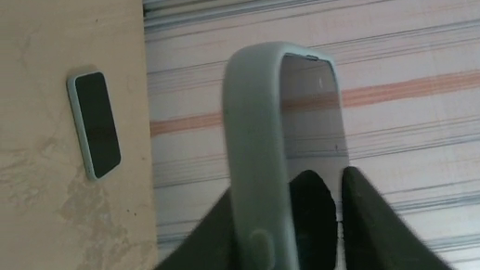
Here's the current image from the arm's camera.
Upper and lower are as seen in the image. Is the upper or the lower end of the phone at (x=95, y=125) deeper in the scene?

lower

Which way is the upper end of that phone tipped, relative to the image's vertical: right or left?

left

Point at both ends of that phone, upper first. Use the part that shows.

(x=83, y=73) and (x=107, y=176)

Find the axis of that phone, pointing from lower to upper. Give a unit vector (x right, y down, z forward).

(-0.18, -0.94, -0.27)

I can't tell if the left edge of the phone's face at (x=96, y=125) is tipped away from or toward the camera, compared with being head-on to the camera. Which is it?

toward

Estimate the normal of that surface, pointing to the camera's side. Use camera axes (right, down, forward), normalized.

(0.96, -0.12, -0.25)

